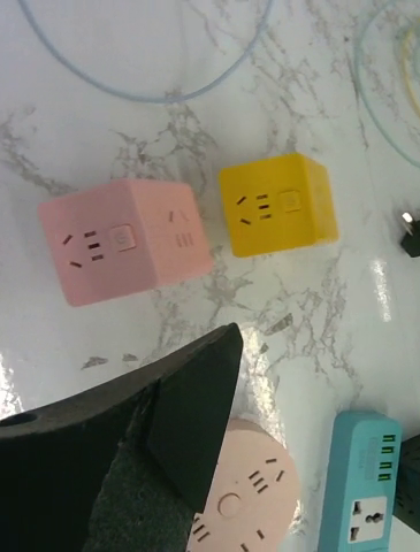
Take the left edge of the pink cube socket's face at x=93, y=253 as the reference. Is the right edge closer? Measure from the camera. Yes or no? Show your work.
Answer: Normal (right, down, forward): x=-0.41, y=0.11, z=-0.91
Result: Yes
